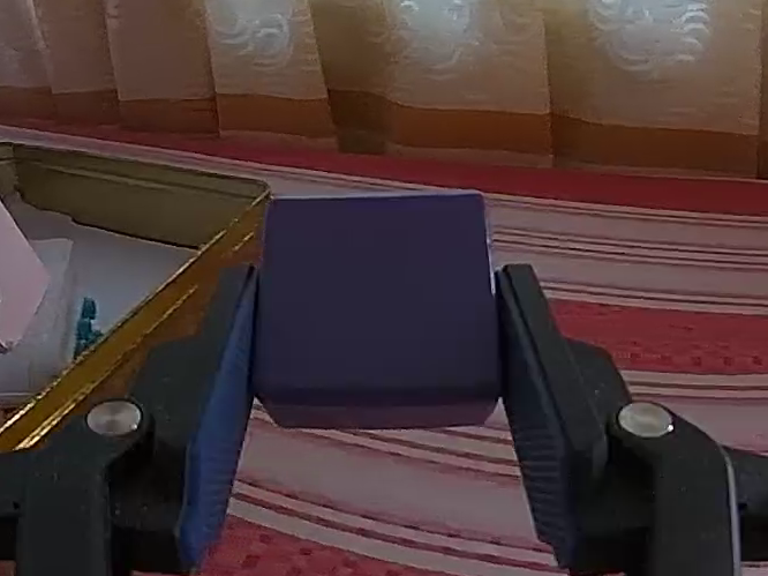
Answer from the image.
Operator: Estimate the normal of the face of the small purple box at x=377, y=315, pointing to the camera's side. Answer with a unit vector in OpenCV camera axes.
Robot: x=-0.01, y=-0.46, z=-0.89
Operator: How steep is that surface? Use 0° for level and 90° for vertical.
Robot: 31°.
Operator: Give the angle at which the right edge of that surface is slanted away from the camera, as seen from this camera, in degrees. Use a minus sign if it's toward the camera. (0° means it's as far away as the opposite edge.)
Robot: -1
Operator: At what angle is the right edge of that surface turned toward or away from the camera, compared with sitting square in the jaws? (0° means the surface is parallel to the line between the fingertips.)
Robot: 1° toward.
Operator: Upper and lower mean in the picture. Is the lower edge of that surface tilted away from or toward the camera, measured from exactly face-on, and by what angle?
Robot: 25° toward.
